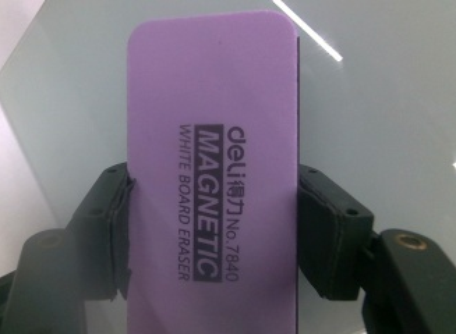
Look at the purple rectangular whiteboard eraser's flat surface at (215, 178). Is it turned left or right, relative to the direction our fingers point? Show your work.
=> Normal (right, down, forward): (-0.05, 0.00, -1.00)
Fingers: (-0.15, -0.31, 0.94)
Result: Left.
